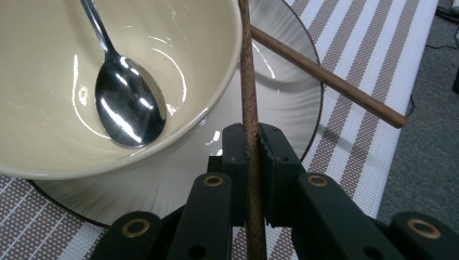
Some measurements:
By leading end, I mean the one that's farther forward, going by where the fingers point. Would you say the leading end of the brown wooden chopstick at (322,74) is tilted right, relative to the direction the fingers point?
No.
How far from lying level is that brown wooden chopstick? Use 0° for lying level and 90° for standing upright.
0 deg.
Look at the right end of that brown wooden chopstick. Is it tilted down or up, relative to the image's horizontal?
Down.
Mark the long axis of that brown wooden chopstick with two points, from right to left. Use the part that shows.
(404,124) and (249,29)
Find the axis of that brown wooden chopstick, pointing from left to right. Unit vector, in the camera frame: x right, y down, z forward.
x=0.83, y=0.55, z=-0.10
